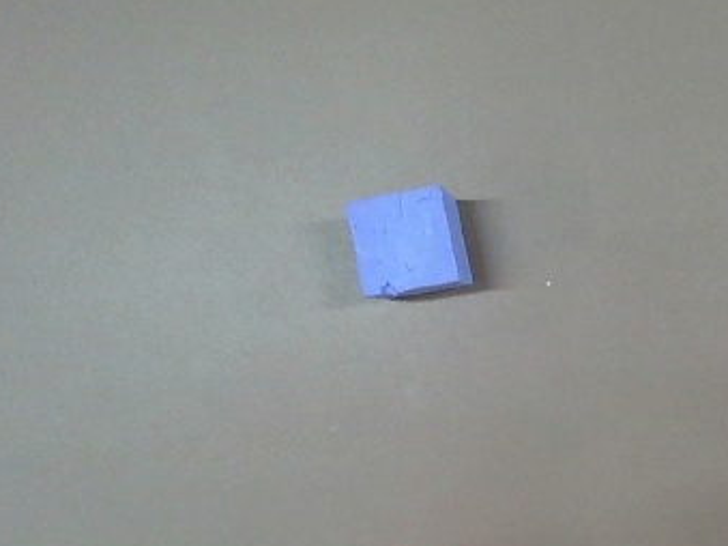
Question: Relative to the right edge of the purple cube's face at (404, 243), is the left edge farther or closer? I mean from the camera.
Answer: Farther.

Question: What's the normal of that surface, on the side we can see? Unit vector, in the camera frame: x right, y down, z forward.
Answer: x=-0.29, y=-0.06, z=-0.96

